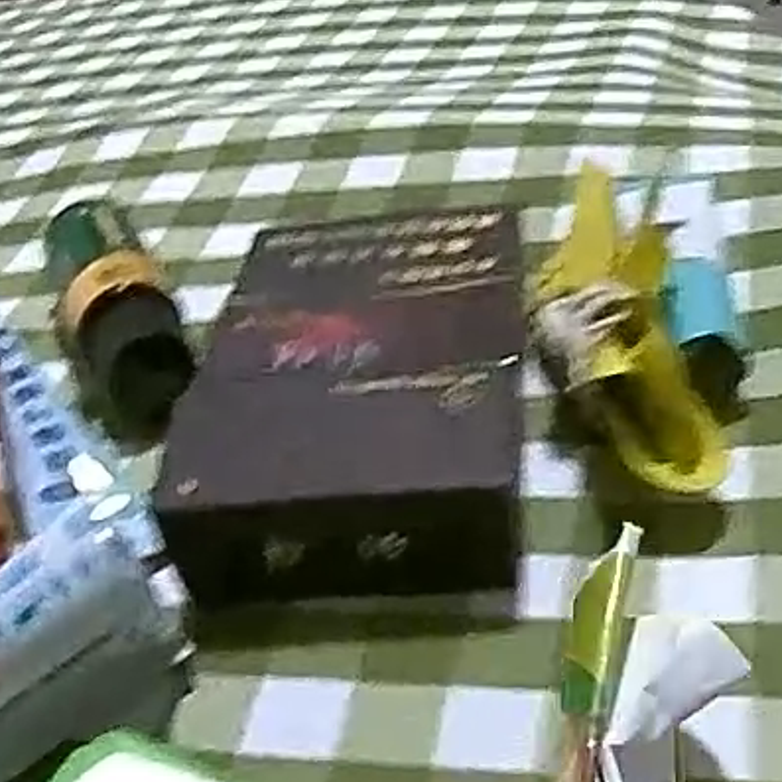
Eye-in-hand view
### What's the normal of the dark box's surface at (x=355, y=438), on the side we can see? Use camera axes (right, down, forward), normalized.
x=-0.14, y=-0.82, z=-0.55

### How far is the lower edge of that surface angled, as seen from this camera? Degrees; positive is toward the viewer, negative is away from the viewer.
54

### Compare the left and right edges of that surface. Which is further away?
the left edge

